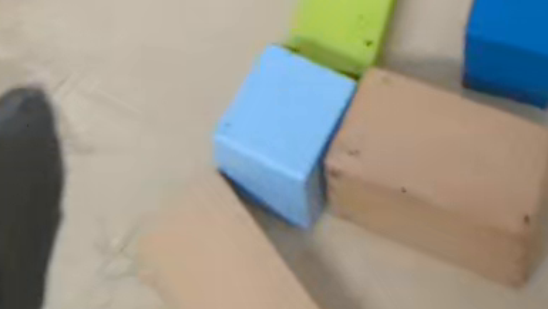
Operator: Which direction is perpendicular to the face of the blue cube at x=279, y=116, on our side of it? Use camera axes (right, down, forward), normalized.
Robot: x=-0.12, y=-0.45, z=-0.88
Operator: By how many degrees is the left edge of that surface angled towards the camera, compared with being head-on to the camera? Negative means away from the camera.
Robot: -8
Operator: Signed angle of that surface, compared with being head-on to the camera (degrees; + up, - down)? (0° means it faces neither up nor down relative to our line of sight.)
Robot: 29
